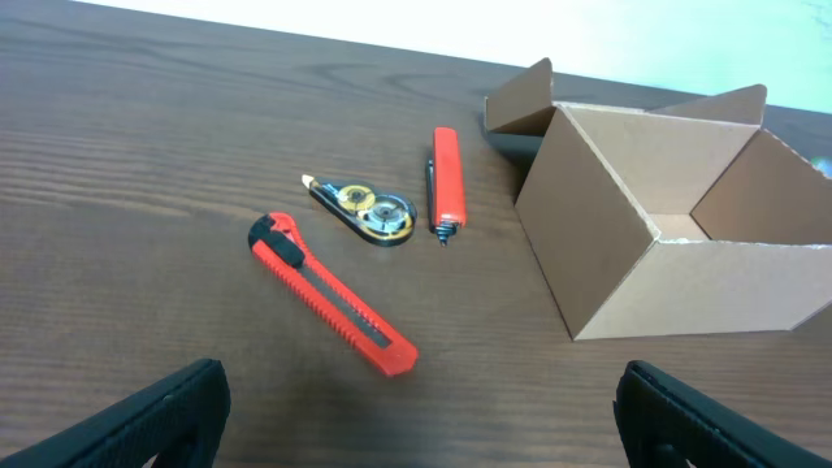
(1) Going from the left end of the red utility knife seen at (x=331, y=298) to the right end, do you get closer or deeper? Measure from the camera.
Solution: closer
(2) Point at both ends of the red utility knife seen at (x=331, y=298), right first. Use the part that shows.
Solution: (x=408, y=371) and (x=253, y=224)
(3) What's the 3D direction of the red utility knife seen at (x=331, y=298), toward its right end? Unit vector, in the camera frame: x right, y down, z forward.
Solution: (0.73, 0.58, -0.36)
